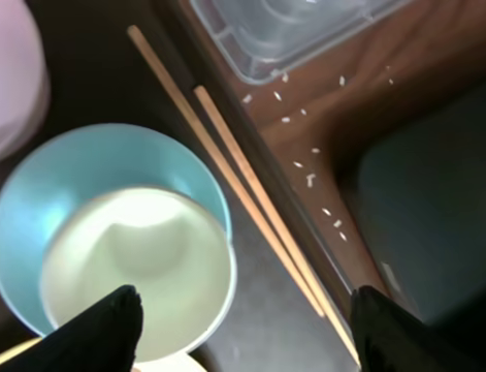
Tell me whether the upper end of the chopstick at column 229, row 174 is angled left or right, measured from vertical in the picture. Left
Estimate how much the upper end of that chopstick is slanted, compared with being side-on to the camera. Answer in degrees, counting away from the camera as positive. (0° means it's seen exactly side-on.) -4
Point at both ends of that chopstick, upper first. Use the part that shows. column 130, row 26 and column 322, row 315
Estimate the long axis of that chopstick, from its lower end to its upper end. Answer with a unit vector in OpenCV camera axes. [-0.55, -0.83, -0.11]
